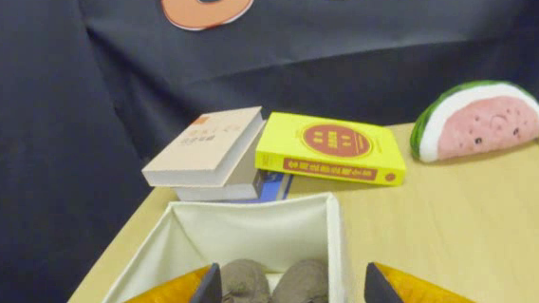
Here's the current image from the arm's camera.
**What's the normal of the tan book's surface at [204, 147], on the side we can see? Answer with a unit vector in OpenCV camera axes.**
[-0.25, -0.84, -0.48]

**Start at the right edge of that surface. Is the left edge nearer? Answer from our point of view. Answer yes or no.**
no

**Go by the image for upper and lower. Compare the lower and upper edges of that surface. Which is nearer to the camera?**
lower

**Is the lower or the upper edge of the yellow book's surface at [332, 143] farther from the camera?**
upper

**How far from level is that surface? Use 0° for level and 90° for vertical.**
17 degrees

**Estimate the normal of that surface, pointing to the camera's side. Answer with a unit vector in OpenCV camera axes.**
[0.05, -0.82, -0.57]

